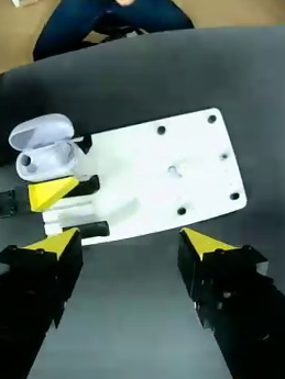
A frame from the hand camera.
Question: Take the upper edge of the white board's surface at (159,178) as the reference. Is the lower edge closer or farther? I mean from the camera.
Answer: Closer

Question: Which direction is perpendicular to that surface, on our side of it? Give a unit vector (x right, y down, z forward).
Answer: x=-0.03, y=-0.10, z=-0.99

